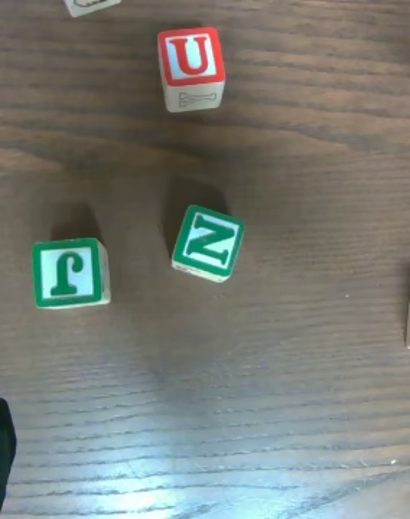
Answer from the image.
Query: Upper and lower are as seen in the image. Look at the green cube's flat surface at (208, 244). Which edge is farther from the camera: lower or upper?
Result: The upper edge
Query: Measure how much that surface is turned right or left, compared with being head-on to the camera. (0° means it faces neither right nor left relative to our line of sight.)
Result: Right by 4 degrees
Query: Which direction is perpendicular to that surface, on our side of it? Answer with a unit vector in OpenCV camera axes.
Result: (0.07, -0.12, -0.99)
